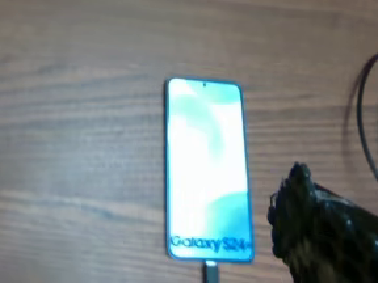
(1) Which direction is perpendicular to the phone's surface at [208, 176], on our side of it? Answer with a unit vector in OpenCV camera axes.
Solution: (0.36, -0.16, -0.92)
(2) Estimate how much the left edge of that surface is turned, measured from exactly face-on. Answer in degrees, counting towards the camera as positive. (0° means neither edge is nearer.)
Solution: 23
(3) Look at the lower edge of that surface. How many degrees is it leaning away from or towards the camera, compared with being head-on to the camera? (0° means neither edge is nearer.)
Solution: 6 degrees towards
